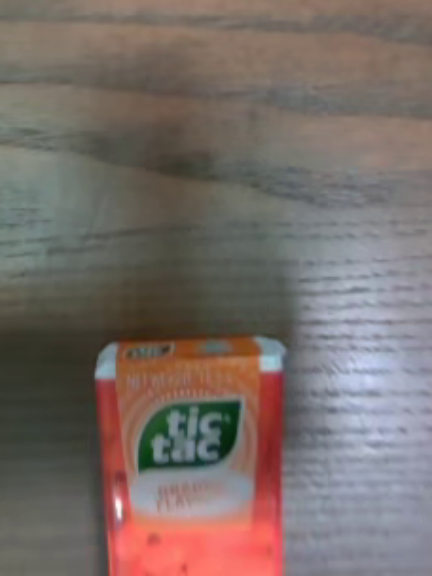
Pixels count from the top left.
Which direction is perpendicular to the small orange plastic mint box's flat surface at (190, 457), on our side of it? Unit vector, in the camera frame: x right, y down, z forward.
(0.12, 0.20, -0.97)
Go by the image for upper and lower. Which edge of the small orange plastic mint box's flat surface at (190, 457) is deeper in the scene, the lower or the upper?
Lower.
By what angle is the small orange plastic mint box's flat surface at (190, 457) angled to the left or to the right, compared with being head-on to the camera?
5 degrees right.
